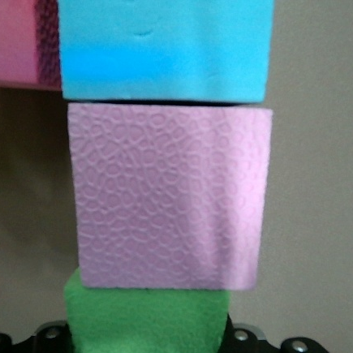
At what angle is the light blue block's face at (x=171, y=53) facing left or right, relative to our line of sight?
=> Right by 1°.
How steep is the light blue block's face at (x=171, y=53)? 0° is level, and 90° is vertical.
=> 2°.
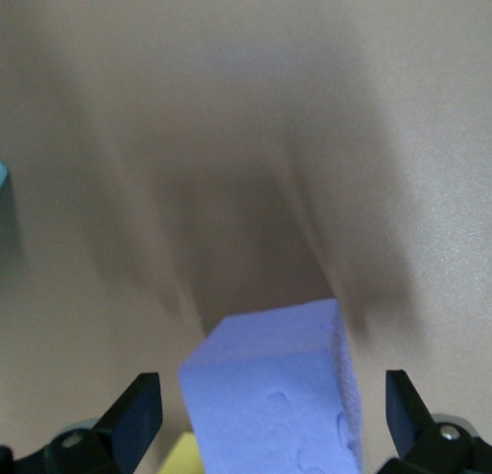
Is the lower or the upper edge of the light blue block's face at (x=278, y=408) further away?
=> Lower.
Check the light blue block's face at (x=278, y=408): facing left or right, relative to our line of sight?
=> Left.
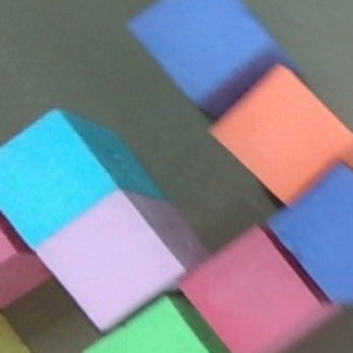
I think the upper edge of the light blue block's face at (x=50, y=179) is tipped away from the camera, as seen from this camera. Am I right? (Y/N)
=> Y
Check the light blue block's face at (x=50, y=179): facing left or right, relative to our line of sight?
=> Left.
